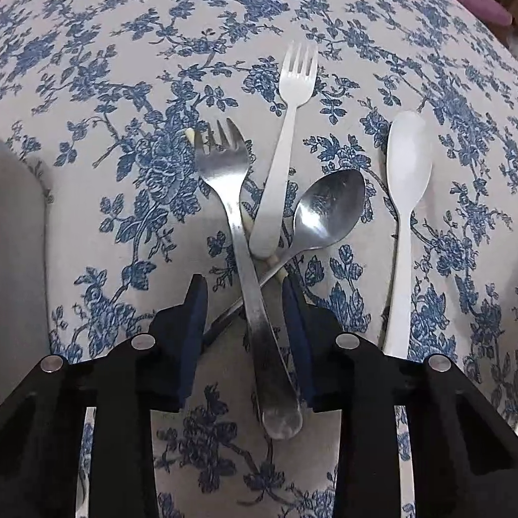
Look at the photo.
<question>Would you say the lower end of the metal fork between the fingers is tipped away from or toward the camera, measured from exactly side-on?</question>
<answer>Toward.</answer>
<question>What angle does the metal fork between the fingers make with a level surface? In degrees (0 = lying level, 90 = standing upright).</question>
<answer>1 degree.</answer>
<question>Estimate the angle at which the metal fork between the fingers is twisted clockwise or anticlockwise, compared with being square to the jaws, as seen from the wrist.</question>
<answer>16 degrees anticlockwise.</answer>
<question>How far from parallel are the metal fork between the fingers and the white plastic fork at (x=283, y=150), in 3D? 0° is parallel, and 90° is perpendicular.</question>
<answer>25 degrees.</answer>
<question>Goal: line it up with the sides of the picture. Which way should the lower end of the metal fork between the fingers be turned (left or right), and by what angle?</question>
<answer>Turn it 13 degrees left.</answer>
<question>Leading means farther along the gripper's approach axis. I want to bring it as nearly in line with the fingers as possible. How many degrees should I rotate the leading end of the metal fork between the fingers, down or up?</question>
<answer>Turn it 51 degrees down.</answer>
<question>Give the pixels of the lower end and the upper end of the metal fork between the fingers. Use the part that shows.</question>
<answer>(x=286, y=438) and (x=214, y=121)</answer>
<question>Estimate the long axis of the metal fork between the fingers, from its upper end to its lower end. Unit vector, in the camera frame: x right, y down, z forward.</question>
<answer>[0.23, 0.95, -0.23]</answer>
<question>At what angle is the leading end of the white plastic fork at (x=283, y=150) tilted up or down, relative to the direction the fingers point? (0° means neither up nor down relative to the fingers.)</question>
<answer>47 degrees up.</answer>
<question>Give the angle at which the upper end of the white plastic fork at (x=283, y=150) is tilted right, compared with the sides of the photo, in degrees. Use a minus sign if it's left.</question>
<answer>11</answer>
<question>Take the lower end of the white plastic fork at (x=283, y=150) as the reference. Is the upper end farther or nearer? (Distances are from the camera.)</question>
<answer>Farther.</answer>
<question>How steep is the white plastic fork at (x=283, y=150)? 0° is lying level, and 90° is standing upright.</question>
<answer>2 degrees.</answer>
